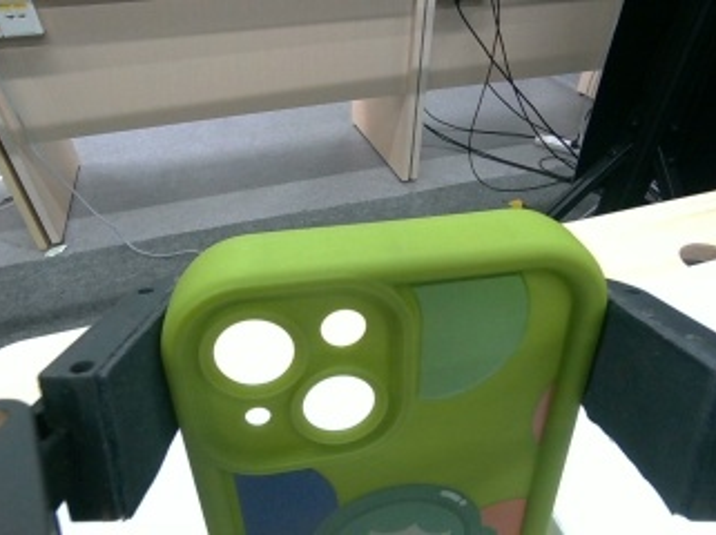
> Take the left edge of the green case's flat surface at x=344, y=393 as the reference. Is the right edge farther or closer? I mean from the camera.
farther
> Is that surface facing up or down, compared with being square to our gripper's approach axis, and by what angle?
down by 7 deg
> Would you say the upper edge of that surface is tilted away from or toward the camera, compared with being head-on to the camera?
toward
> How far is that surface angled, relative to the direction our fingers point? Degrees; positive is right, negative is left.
7
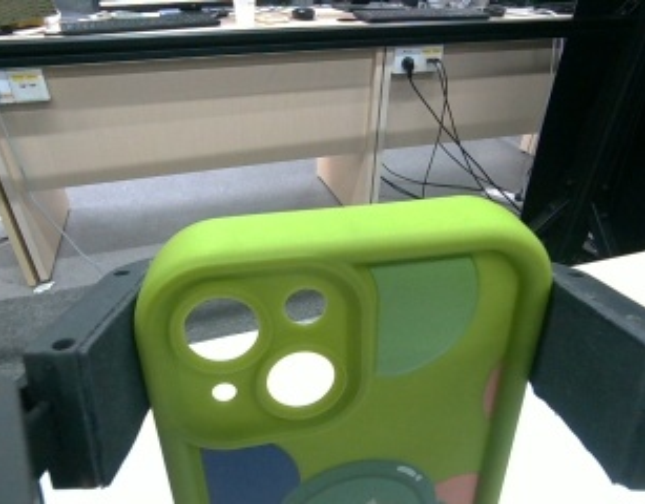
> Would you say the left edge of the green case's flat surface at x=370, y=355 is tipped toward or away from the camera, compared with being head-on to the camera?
toward
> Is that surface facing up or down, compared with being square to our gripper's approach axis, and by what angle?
down by 1 deg
